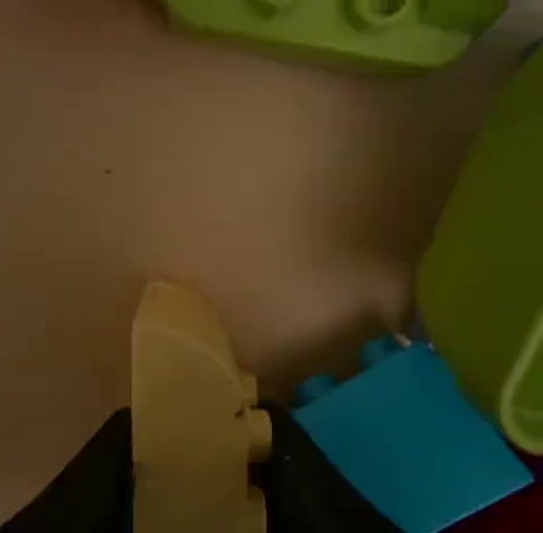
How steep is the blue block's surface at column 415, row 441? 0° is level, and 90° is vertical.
39°
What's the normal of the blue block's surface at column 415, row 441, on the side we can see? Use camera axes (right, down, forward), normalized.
(-0.18, -0.37, -0.91)
